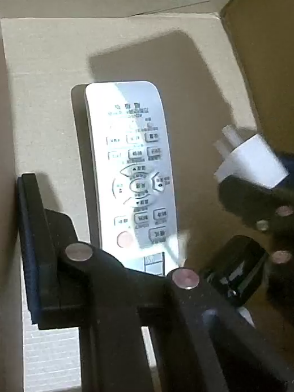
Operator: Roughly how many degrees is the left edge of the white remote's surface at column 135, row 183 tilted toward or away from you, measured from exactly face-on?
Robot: 23° toward me
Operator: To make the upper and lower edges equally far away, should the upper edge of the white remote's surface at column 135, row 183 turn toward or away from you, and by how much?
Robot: turn it 3° toward me
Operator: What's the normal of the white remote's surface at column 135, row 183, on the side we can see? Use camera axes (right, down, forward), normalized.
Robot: [0.42, -0.02, -0.91]
